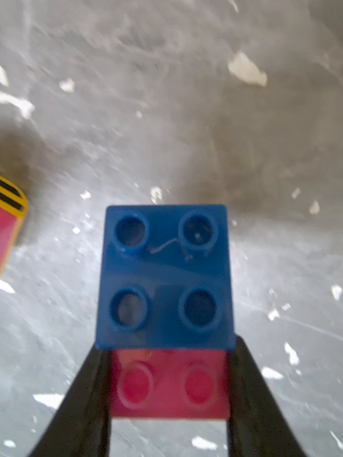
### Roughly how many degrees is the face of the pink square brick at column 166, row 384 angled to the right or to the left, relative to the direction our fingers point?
2° left

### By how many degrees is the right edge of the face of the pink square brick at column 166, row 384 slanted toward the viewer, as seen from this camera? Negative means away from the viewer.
2

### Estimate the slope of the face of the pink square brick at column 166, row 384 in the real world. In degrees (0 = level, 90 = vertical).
21°

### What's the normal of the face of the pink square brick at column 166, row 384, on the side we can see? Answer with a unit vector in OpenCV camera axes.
(-0.01, 0.05, -1.00)

